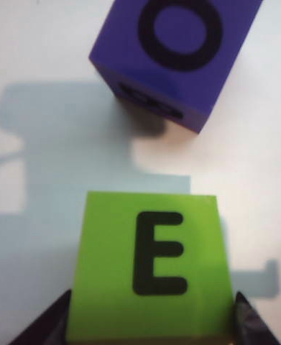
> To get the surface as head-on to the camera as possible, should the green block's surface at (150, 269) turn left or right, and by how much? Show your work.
Normal (right, down, forward): (0.05, -0.54, -0.84)
Result: Turn it left by 4°.
